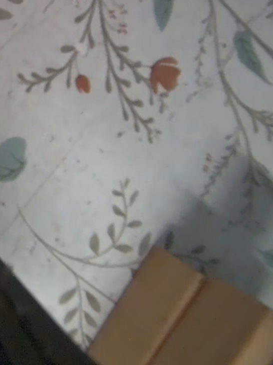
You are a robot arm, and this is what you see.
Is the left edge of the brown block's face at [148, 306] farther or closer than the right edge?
Farther
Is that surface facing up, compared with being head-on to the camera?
Yes
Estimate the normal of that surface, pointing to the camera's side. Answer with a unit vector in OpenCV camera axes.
(-0.46, -0.43, -0.78)
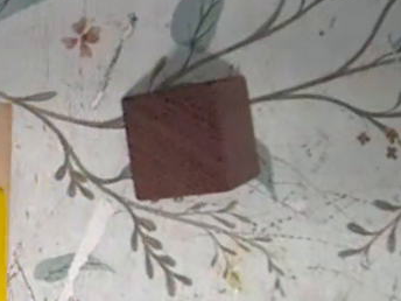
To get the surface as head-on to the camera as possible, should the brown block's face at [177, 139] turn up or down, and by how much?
Turn it 6° up
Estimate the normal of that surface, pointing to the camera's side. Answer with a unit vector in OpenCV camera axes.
(-0.33, 0.11, -0.94)
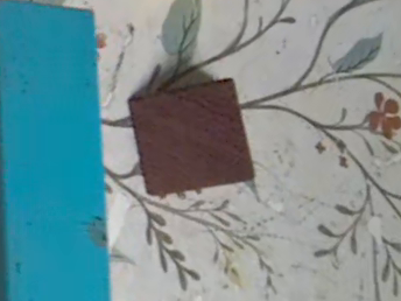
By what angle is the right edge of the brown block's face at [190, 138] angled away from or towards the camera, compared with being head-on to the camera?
2° away from the camera
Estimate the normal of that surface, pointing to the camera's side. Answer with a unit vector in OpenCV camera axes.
(0.05, 0.00, -1.00)
